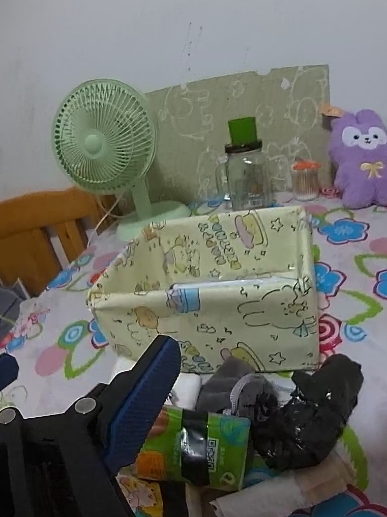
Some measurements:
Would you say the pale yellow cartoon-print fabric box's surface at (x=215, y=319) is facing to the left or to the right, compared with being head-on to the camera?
left

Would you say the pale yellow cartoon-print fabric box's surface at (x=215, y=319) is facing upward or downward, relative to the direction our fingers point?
down

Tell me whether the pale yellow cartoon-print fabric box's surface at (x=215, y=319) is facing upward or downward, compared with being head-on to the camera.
down

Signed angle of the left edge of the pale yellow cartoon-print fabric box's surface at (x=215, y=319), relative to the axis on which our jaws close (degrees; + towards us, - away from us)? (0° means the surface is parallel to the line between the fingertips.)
2

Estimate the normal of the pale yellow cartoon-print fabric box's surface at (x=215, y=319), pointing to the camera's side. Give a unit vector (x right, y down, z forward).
[-0.25, 0.51, -0.83]

